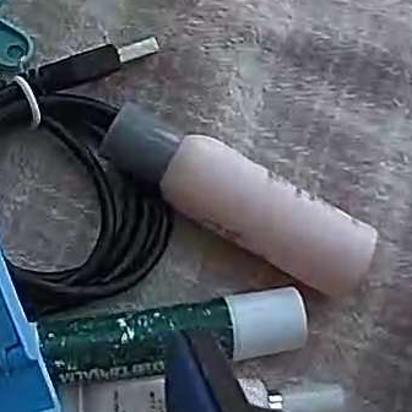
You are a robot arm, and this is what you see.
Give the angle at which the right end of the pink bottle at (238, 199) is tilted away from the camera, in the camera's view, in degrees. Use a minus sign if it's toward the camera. 2
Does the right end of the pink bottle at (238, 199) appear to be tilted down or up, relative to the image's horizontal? Down.
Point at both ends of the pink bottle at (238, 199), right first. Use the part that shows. (365, 275) and (110, 125)
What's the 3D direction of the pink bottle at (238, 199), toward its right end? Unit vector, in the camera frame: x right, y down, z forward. (0.86, 0.50, 0.00)
